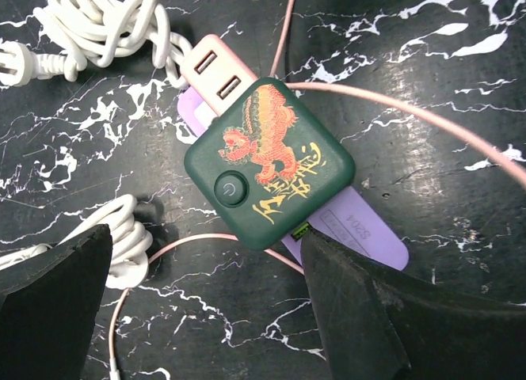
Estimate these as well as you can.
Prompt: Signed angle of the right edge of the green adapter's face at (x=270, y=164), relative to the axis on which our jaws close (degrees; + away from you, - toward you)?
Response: -23

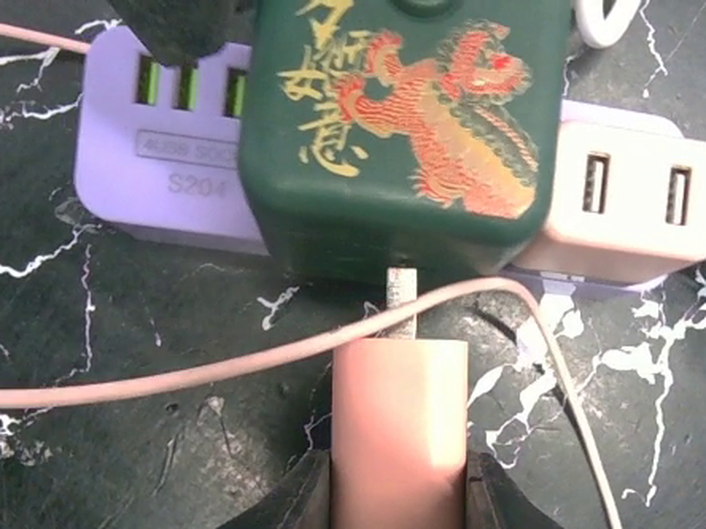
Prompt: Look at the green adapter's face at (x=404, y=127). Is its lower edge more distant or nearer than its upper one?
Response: Nearer.

